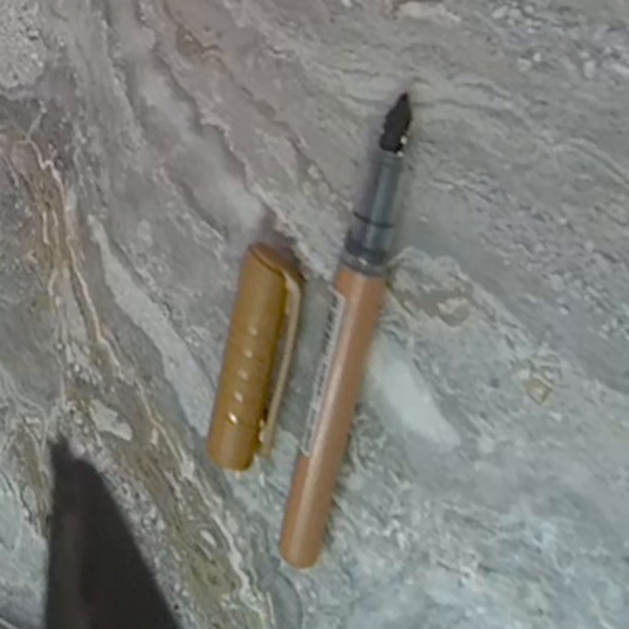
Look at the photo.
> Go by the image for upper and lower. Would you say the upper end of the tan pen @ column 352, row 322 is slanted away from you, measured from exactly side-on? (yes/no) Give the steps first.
Ends: upper column 402, row 94; lower column 299, row 570
Axis, lower to upper (right, down, forward): [0.25, -0.90, -0.37]
Result: No
